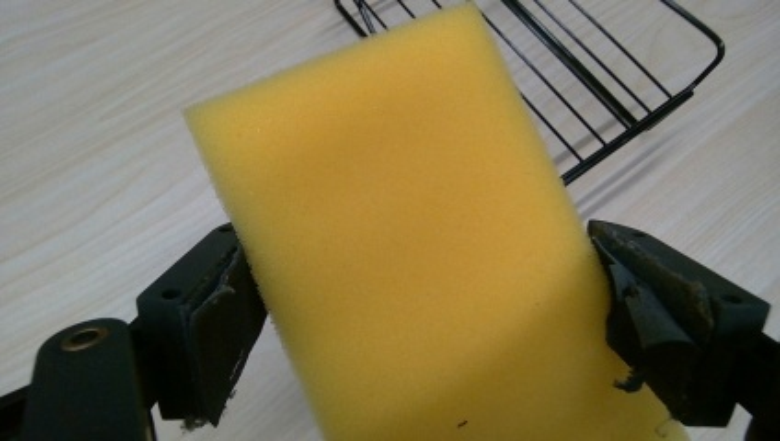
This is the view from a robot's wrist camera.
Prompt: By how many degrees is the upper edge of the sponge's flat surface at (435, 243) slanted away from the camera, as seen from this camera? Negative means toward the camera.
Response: 0

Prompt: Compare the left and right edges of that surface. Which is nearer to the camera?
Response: left

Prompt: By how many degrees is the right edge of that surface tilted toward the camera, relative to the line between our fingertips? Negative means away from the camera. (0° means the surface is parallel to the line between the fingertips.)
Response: -6

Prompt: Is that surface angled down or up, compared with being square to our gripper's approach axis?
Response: up

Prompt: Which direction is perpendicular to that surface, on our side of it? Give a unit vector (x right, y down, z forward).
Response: [0.10, -0.06, -0.99]

